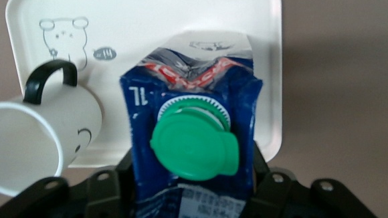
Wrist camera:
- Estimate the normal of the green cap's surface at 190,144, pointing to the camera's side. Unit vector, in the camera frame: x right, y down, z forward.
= [-0.22, 0.37, -0.90]
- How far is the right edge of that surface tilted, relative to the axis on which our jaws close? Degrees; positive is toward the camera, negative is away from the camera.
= 9
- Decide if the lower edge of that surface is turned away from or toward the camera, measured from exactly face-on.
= away
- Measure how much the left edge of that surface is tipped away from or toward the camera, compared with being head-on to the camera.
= 15 degrees away
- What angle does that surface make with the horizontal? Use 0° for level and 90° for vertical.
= 5 degrees
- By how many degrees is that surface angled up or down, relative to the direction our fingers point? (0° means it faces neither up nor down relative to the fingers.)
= 4 degrees down
